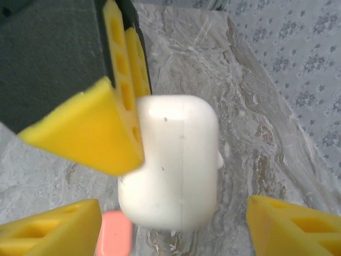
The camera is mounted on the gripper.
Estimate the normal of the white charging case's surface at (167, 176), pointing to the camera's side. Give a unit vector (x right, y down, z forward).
[-0.06, 0.14, -0.99]
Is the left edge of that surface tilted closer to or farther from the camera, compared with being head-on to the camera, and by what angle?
5 degrees farther from the camera
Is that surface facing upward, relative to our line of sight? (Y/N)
N
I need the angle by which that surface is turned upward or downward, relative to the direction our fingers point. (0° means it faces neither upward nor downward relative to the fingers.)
18 degrees upward
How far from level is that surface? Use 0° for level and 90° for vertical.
43 degrees
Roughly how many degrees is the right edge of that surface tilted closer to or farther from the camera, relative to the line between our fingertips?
3 degrees closer to the camera
